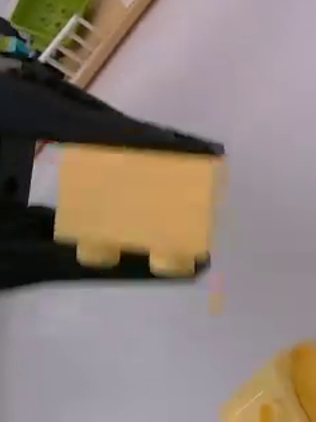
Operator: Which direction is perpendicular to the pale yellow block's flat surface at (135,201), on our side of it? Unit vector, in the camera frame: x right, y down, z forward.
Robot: (-0.17, 0.06, -0.98)
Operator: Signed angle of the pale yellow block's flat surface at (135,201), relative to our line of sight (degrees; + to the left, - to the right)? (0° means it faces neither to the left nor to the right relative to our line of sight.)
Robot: 12
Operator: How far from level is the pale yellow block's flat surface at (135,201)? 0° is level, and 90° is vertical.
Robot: 43°.
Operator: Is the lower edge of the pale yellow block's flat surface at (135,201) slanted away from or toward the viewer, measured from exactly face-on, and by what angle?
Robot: Away by 2°.
